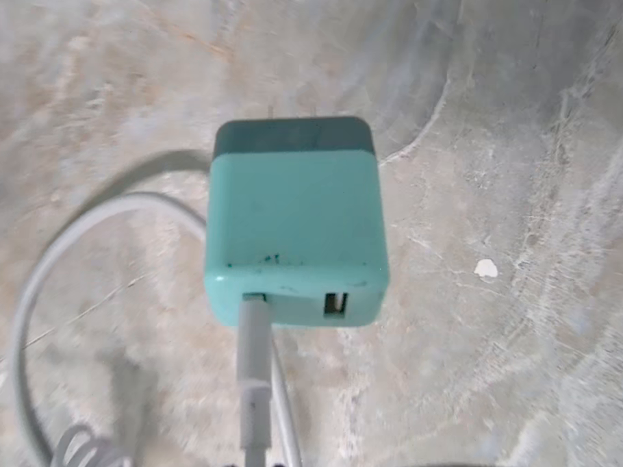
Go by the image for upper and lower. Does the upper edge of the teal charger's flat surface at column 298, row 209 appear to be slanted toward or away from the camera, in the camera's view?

Away

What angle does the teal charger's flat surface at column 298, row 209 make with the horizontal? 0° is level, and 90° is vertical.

25°

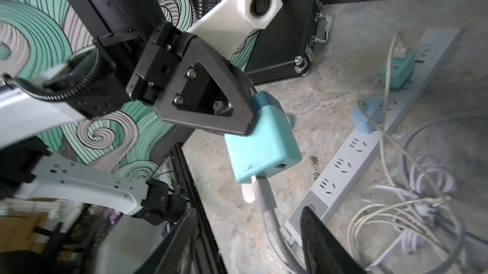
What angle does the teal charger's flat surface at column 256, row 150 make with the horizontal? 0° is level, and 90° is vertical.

25°

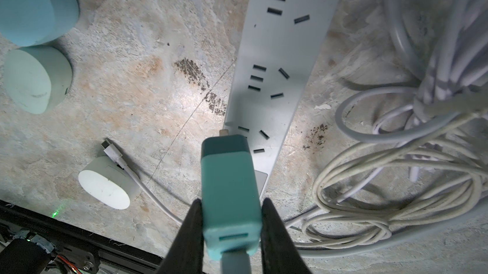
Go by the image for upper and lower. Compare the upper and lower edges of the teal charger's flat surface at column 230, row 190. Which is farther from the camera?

Upper

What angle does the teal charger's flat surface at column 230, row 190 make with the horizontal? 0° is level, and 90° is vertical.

70°

